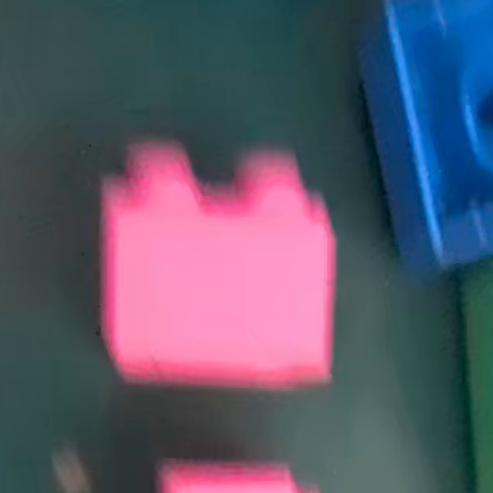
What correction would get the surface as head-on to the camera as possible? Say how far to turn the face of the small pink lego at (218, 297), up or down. Turn it up by 8 deg.
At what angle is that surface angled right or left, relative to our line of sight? Right by 4 deg.
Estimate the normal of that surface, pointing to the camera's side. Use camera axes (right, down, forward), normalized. [0.10, 0.09, -0.99]
